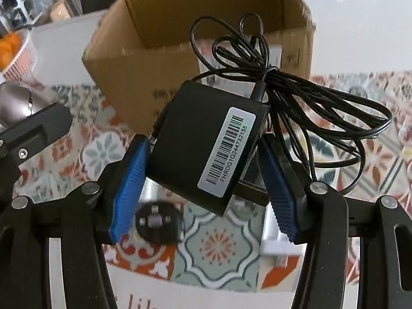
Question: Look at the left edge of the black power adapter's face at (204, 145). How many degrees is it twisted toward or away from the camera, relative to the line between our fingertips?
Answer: away by 16°

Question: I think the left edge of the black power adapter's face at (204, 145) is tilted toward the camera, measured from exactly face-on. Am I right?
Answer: no

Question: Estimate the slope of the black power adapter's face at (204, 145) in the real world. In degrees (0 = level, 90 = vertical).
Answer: 22°

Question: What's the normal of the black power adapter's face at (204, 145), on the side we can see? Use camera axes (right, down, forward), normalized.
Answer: (-0.27, -0.06, -0.96)

